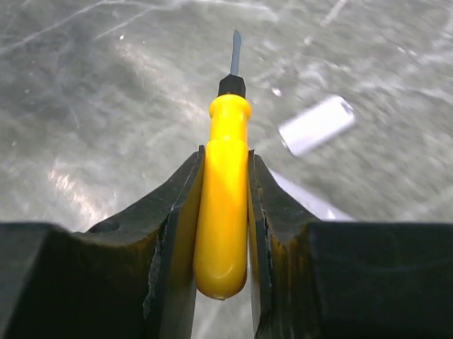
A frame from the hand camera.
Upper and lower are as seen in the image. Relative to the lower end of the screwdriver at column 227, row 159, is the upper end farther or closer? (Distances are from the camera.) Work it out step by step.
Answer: Ends: upper column 239, row 30; lower column 214, row 298
Axis, lower to upper (right, down, forward): [0.07, -0.78, 0.62]
Result: farther
